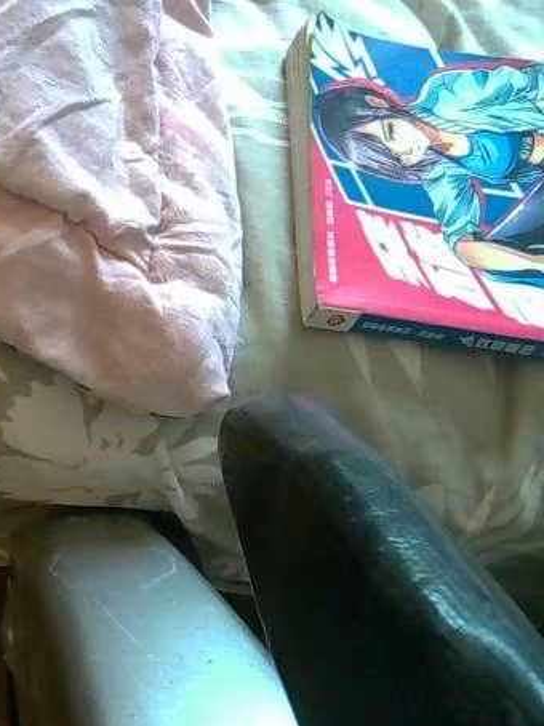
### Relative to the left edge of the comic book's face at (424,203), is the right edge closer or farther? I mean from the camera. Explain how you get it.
Normal (right, down, forward): [0.43, -0.37, -0.82]
Result: farther

